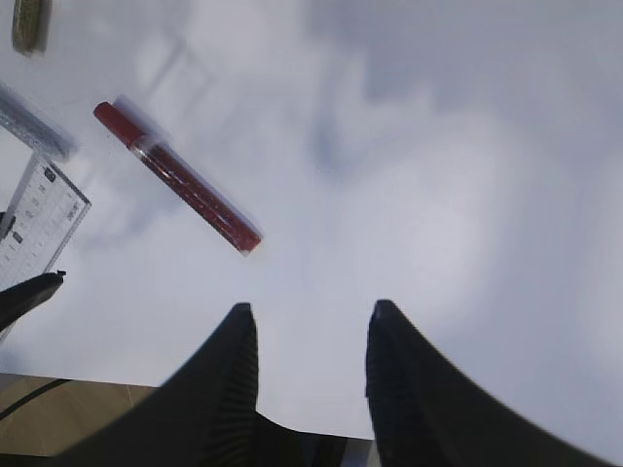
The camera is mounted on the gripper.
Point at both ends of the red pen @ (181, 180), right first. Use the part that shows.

(254, 248) and (99, 104)

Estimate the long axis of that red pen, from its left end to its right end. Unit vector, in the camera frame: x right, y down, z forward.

x=0.74, y=0.67, z=-0.06

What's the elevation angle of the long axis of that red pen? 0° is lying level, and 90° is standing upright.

2 deg

